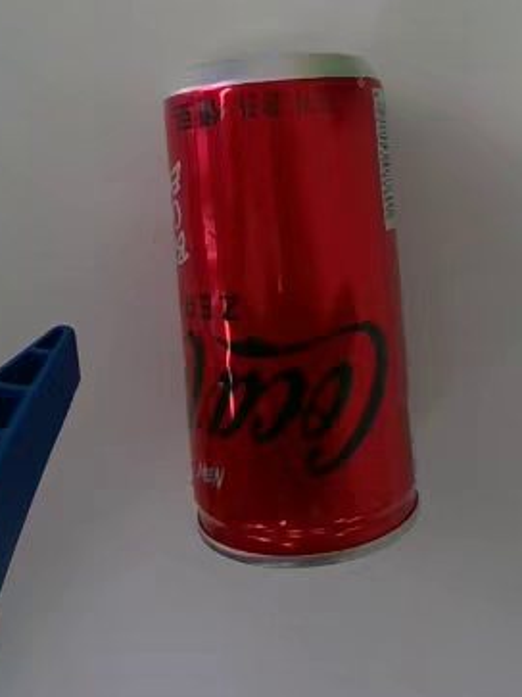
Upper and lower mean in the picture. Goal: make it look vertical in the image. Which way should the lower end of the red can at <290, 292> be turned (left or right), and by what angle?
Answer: turn it left by 5°
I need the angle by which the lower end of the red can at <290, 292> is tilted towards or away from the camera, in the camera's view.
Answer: away from the camera by 9°
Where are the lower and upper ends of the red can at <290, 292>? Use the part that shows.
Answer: <315, 561> and <267, 55>
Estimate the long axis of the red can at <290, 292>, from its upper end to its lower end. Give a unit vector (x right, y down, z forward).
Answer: x=0.10, y=0.97, z=0.21
